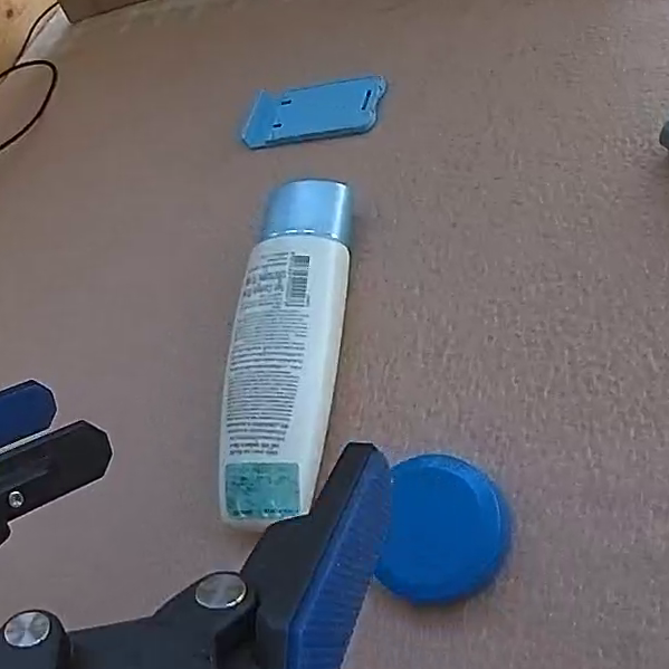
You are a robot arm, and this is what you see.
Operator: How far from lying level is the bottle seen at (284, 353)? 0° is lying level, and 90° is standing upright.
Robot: 3 degrees
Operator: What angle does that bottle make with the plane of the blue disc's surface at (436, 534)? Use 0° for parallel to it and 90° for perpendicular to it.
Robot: 1 degree
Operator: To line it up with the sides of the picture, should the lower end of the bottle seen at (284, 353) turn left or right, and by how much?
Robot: turn it 10 degrees right
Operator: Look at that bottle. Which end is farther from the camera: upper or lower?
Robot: the upper end
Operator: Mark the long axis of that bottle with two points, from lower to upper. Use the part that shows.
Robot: (258, 530) and (321, 178)
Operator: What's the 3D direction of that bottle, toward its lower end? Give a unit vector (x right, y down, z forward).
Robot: (-0.16, 0.93, -0.33)
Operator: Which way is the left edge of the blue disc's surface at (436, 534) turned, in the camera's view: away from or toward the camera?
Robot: away from the camera
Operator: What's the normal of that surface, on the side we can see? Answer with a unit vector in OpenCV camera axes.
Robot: (-0.49, -0.38, -0.78)
